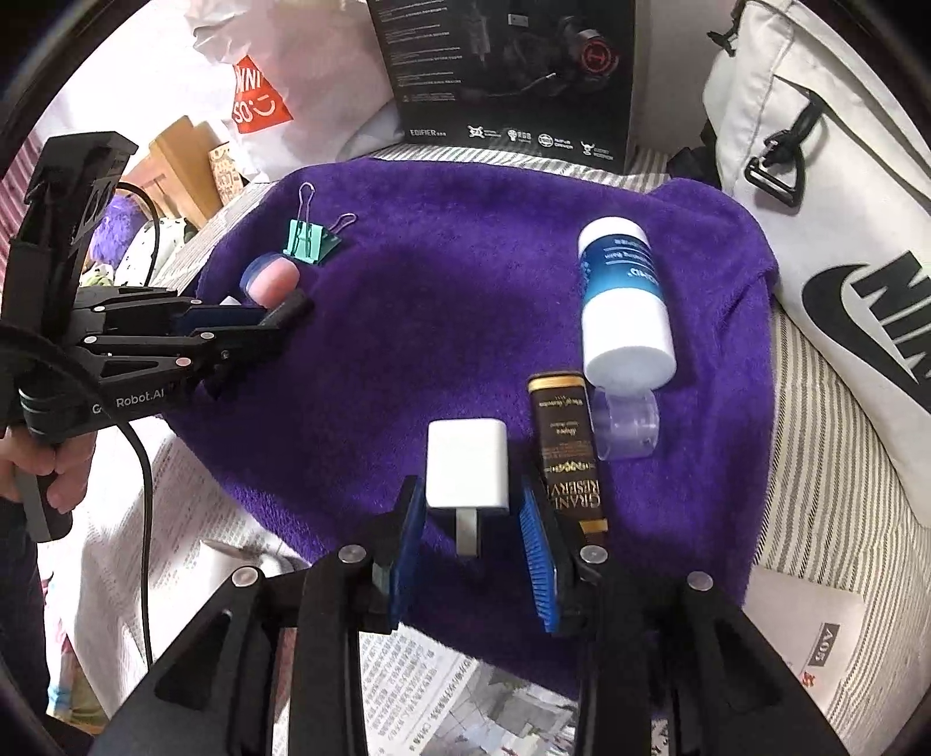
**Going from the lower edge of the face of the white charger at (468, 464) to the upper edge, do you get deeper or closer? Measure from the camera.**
deeper

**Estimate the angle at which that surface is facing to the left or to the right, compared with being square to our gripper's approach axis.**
left by 11°

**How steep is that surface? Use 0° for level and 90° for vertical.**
3°

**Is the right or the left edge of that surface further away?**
left

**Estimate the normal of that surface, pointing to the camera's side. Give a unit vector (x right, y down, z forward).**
x=-0.16, y=-0.51, z=-0.84

